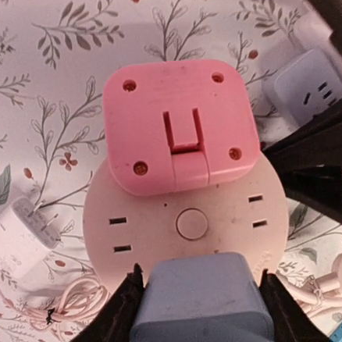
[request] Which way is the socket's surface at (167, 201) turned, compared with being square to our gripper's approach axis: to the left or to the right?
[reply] right
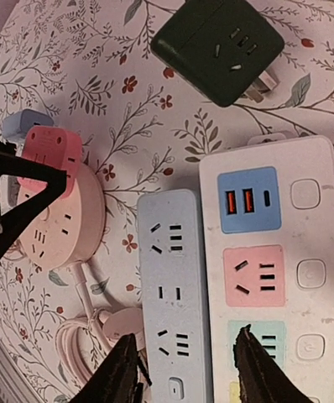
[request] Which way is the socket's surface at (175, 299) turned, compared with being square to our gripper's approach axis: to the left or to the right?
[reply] left
